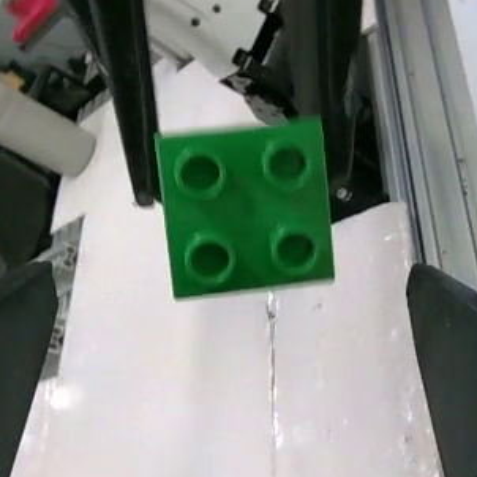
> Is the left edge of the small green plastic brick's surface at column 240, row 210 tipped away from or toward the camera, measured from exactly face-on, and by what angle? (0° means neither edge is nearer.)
toward the camera by 2°
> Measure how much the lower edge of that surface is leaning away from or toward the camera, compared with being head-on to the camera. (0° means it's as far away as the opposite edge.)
away from the camera by 8°
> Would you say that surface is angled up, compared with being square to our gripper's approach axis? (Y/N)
Y
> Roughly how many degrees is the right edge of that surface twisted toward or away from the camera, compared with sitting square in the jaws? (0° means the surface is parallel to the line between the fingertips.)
away from the camera by 4°
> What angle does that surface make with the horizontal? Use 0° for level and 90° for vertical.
59°
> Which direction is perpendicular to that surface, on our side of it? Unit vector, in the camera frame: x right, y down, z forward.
(0.03, 0.18, -0.98)
